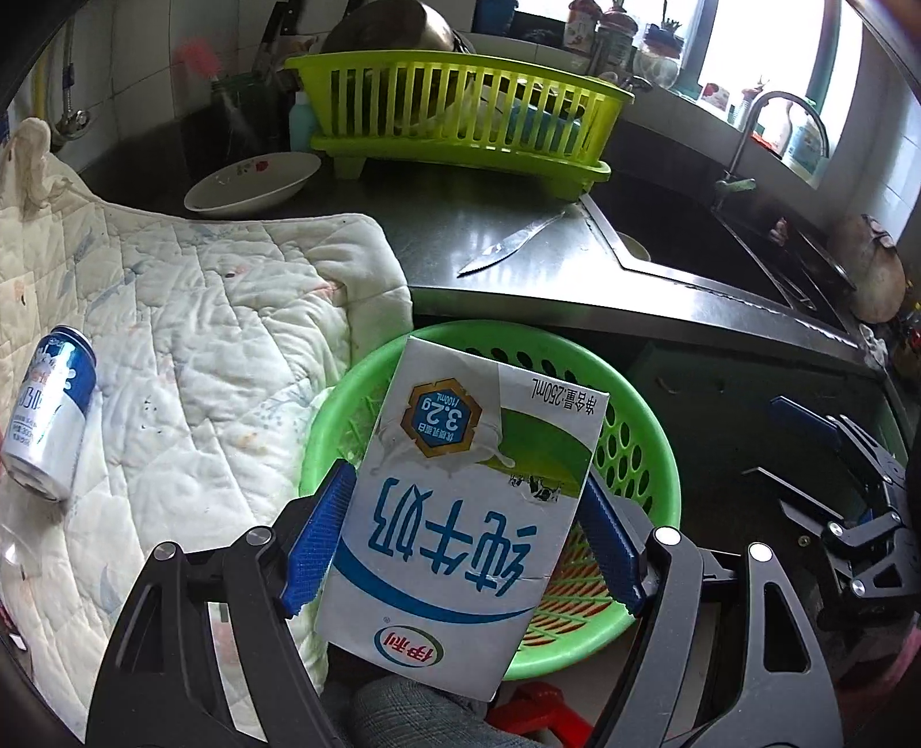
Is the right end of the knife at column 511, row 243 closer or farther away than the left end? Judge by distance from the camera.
Farther away.
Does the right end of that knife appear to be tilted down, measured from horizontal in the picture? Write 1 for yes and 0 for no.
0
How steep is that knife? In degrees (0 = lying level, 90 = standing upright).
1°.
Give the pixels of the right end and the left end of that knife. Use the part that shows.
column 565, row 210 and column 458, row 278
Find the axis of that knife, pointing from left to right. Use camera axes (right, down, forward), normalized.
[0.61, -0.58, 0.54]
